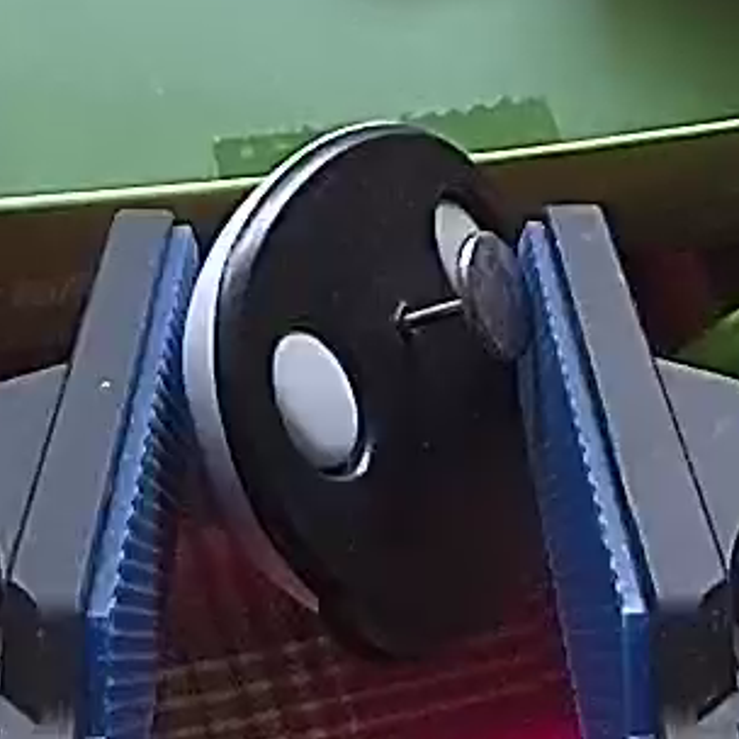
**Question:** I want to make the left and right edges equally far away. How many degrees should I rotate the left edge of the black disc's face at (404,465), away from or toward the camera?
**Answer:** turn it 27 degrees away from the camera

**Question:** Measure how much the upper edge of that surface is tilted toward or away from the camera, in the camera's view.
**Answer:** 6 degrees toward

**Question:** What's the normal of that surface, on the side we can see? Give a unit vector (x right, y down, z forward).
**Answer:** [0.43, 0.04, -0.90]

